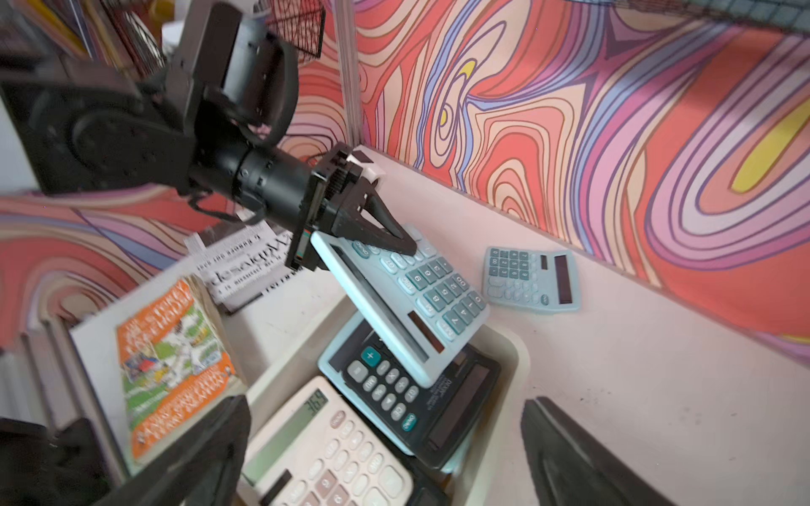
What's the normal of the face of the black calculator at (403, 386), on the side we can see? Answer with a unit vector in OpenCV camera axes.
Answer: [-0.10, -0.72, -0.68]
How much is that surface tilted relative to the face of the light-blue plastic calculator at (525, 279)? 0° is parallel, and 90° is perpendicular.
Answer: 4°
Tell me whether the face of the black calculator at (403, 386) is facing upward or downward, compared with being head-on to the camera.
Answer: upward
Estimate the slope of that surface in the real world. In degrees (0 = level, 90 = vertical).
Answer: 9°
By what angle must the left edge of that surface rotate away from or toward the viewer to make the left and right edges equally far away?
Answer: turn it 6° toward the viewer
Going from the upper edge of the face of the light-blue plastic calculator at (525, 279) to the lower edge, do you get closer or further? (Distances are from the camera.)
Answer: closer
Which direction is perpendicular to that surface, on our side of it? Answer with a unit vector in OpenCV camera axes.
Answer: [-0.12, -0.67, -0.73]
